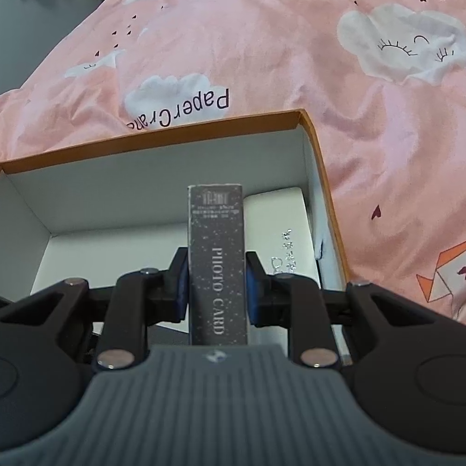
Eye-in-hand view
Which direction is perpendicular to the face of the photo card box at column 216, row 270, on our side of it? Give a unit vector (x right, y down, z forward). [0.02, -0.24, -0.97]
